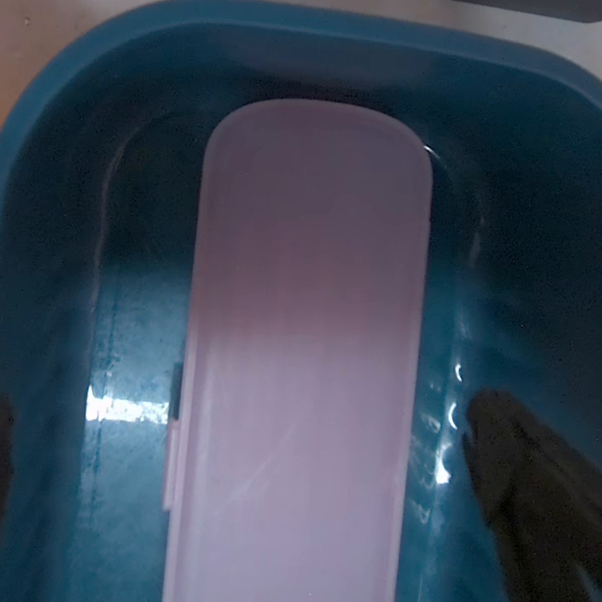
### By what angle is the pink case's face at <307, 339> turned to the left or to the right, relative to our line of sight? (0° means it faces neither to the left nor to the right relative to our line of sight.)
15° right

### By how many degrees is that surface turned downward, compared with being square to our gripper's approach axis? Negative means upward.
-26

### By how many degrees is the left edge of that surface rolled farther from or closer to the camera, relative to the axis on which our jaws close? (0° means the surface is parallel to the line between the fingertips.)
6° closer

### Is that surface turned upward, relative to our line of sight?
no

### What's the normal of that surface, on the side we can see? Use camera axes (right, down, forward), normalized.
x=0.24, y=0.26, z=-0.94

